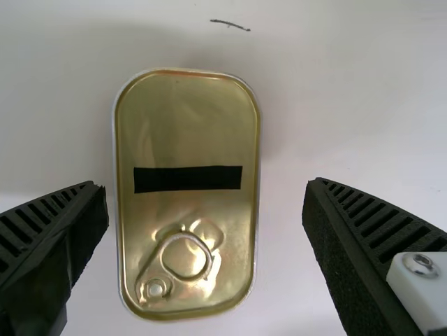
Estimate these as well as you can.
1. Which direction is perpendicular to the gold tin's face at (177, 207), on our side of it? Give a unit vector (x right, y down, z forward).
[0.21, 0.04, -0.98]
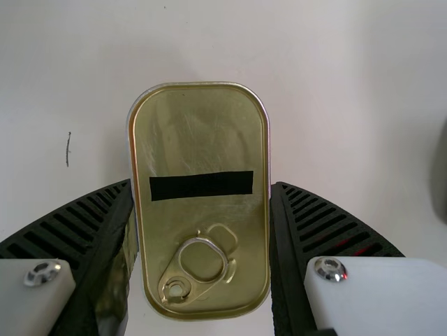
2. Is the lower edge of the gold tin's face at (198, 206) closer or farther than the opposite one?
farther
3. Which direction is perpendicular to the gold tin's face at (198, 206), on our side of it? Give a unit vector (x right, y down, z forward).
[0.08, 0.10, -0.99]
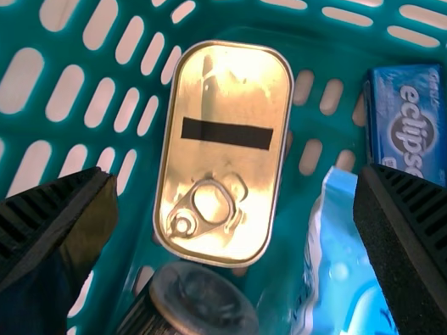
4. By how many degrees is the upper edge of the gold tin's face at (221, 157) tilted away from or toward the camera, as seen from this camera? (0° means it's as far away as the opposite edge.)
toward by 2°
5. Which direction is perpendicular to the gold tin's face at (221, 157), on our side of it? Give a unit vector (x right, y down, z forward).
[-0.20, 0.07, -0.98]
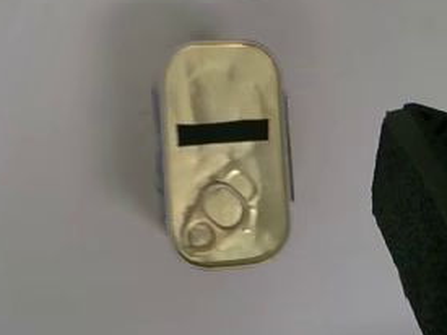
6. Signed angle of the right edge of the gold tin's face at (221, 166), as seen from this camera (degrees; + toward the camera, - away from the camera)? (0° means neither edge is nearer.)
-12
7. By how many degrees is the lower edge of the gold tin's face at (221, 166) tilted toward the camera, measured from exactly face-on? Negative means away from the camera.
-4
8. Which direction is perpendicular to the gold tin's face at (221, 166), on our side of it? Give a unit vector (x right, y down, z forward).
[0.22, 0.06, -0.97]
